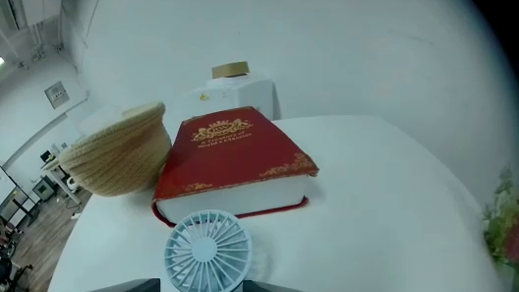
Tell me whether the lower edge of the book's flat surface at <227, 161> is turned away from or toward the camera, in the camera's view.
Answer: toward
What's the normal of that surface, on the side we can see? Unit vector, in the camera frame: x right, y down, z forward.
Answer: x=-0.02, y=-0.88, z=-0.48
